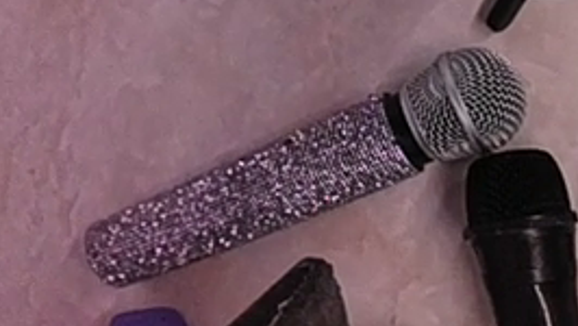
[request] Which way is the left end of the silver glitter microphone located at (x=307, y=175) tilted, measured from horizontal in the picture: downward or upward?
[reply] down
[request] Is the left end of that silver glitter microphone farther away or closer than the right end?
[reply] farther away
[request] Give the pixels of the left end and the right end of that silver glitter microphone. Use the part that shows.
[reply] (x=89, y=262) and (x=522, y=81)
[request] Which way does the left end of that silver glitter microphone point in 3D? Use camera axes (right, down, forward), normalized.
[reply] x=-0.84, y=0.37, z=0.40
